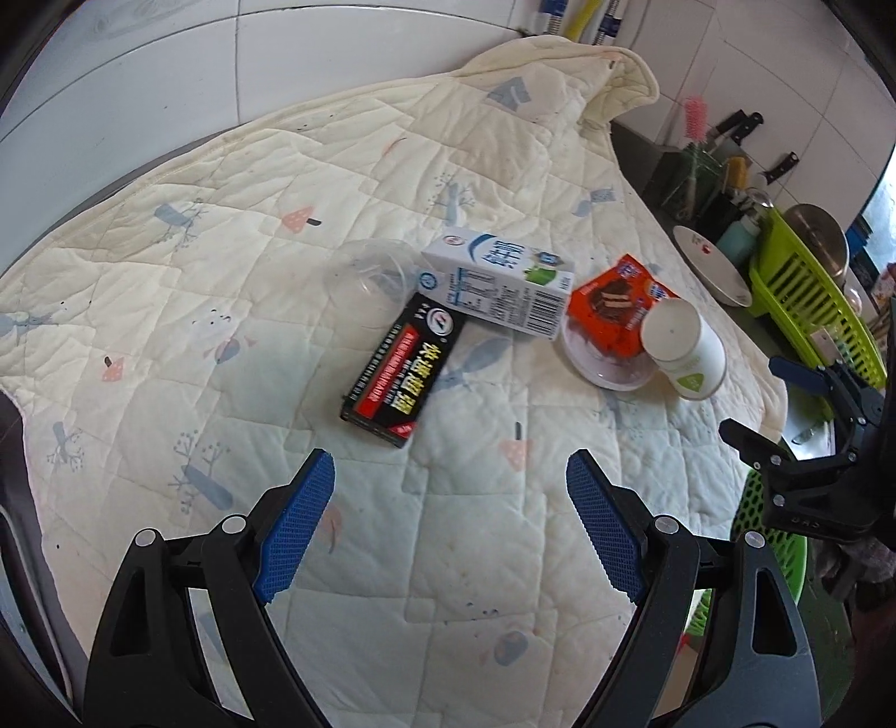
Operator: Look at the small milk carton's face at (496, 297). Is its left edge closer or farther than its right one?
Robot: Farther
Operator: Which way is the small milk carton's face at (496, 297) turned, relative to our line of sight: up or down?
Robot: Down
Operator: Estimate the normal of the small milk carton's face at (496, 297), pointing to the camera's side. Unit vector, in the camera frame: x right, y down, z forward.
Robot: x=-0.38, y=0.60, z=-0.70
